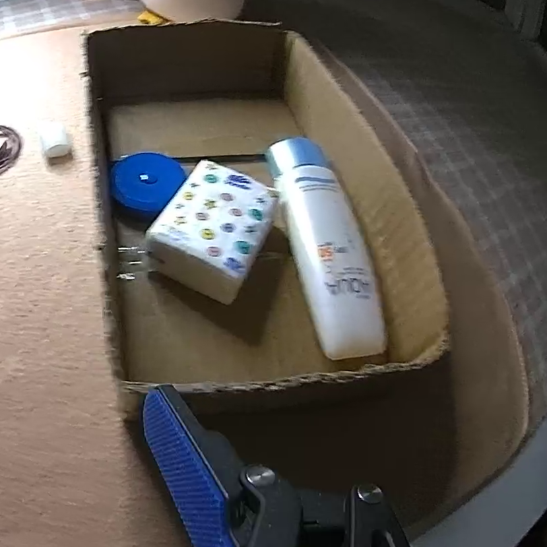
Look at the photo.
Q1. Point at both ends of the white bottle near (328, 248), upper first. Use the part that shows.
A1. (288, 137) and (353, 363)

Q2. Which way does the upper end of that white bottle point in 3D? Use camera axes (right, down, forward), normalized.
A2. [-0.18, -0.86, 0.48]

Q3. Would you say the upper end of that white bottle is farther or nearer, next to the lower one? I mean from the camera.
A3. farther

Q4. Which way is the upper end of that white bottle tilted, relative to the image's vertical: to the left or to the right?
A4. left

